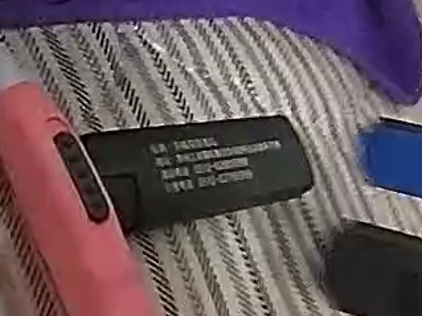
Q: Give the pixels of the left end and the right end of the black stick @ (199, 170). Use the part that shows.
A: (85, 182) and (312, 158)
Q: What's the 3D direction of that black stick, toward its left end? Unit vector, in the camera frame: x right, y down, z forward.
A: [-0.66, 0.06, -0.75]
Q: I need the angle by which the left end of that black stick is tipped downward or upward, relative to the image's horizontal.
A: 6° downward
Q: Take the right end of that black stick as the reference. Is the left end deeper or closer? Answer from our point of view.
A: Closer
